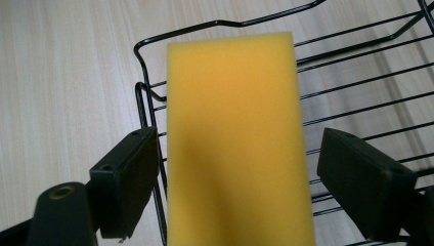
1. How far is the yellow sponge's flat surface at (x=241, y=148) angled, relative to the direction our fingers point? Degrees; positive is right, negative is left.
-6
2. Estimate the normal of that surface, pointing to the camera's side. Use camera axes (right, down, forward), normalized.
x=-0.09, y=-0.20, z=-0.98
